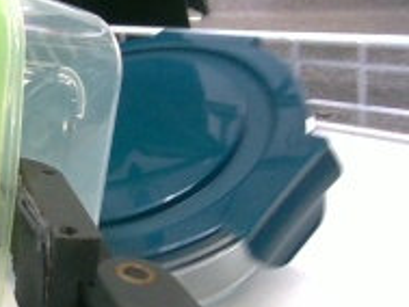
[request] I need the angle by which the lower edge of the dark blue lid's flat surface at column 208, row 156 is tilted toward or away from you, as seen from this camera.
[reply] toward me by 45 degrees
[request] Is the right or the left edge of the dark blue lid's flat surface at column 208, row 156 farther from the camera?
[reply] the left edge
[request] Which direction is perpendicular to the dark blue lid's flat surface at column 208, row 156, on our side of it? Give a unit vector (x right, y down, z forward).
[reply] x=-0.25, y=-0.69, z=-0.68
